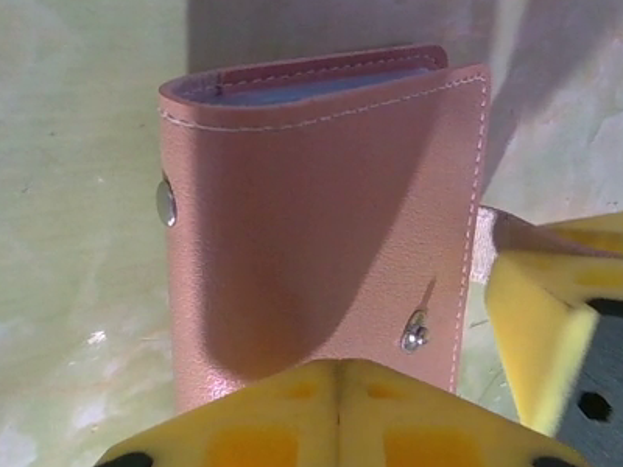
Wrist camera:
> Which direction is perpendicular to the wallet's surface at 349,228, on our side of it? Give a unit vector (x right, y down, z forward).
(0.70, 0.30, -0.64)
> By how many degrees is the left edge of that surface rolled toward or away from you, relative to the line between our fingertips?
47° toward me.
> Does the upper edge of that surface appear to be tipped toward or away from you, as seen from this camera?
Toward me.
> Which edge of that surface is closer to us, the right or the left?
The left edge.
